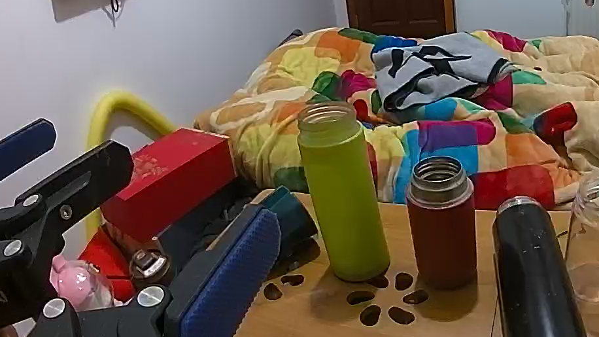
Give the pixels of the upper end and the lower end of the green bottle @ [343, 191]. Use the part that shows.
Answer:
[327, 101] and [363, 280]
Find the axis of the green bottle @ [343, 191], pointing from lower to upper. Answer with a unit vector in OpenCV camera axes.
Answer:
[-0.19, -0.87, -0.45]
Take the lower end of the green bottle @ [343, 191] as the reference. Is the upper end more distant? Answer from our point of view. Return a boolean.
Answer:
False
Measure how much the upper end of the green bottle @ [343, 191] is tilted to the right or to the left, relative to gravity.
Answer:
Right by 1 deg.
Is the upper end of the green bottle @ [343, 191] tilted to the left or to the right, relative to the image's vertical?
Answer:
Left.
